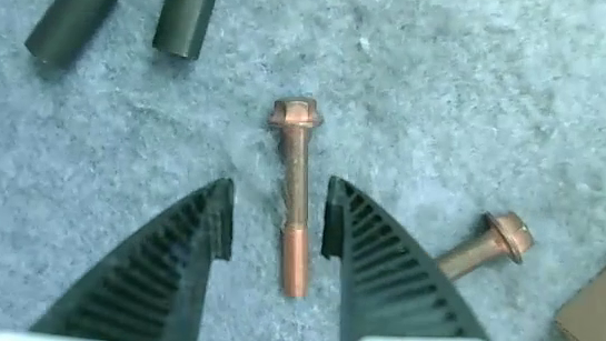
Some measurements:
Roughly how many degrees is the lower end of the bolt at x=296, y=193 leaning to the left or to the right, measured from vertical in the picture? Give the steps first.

Ends: lower x=296, y=297; upper x=296, y=98
Result: 0 deg

